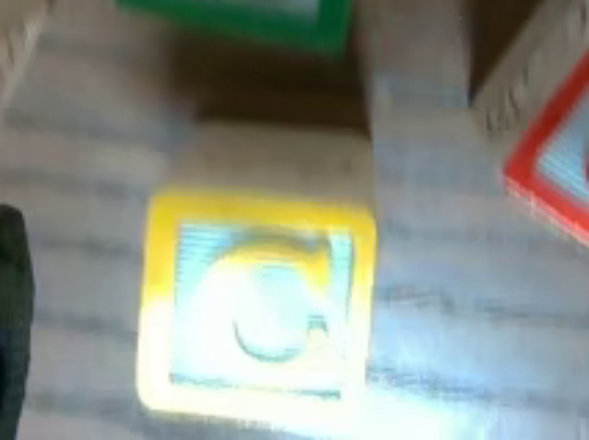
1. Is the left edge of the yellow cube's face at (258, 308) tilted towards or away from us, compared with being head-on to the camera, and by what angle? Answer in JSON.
{"direction": "away", "degrees": 6}
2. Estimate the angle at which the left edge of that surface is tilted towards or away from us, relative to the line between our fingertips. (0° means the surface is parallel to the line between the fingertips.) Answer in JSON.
{"direction": "away", "degrees": 2}
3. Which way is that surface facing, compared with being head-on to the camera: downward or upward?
Down.
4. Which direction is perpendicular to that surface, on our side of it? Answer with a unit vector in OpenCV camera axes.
[-0.05, 0.41, -0.91]
